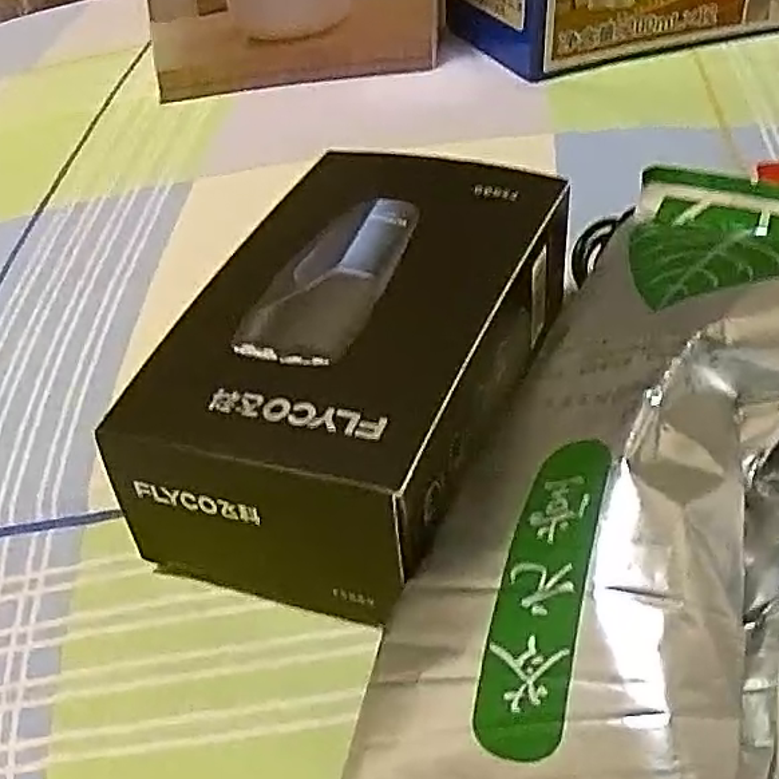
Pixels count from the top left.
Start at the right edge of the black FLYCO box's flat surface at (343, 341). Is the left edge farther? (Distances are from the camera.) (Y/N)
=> Y
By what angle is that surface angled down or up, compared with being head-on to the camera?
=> 51° up
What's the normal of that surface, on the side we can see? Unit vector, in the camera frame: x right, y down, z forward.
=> [-0.11, -0.74, -0.67]
